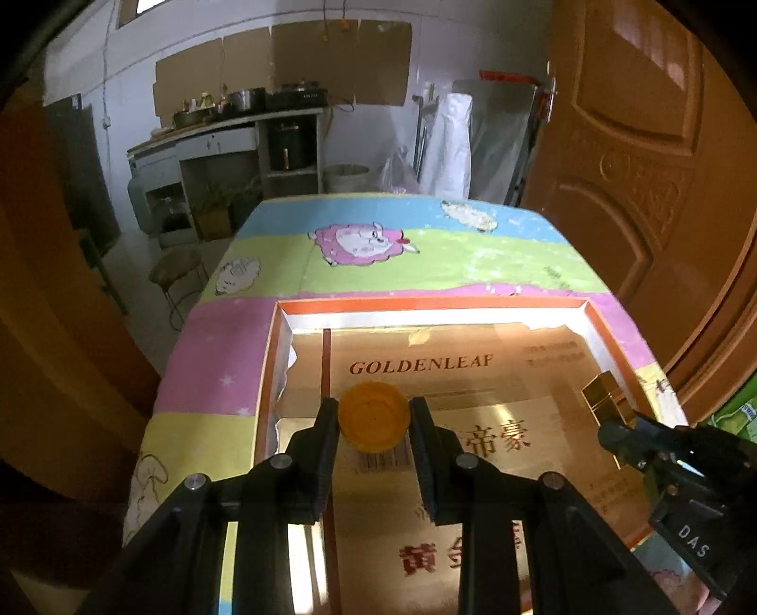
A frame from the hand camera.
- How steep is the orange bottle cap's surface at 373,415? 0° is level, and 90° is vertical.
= 22°
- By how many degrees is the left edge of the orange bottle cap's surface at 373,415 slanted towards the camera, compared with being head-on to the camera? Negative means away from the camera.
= 3
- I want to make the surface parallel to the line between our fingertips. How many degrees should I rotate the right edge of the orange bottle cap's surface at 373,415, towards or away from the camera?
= turn it towards the camera by 3°
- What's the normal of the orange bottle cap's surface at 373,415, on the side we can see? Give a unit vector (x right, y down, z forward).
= x=0.08, y=-0.44, z=-0.89
